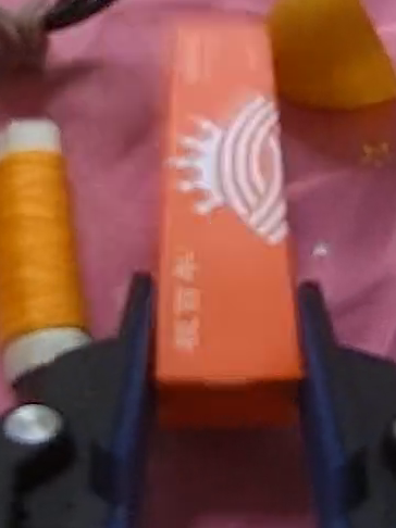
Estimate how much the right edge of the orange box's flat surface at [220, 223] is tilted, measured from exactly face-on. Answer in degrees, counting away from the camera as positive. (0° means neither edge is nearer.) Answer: 3
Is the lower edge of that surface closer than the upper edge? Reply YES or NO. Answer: YES
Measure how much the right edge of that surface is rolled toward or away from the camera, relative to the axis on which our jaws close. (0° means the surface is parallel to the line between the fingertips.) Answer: Away by 3°
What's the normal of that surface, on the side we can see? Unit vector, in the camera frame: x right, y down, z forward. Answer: (0.02, -0.51, -0.86)
